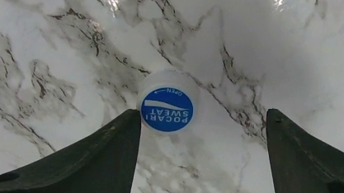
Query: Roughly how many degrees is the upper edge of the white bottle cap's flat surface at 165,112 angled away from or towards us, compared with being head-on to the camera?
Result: 34 deg towards
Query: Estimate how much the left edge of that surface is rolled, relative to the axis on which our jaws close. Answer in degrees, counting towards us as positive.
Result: 6
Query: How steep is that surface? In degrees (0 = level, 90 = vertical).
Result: 3 deg
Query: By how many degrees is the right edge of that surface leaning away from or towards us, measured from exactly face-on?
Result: 1 deg towards
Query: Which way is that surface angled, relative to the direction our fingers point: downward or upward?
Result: Up
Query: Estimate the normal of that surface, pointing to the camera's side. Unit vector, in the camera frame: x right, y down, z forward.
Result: [0.00, 0.52, -0.85]
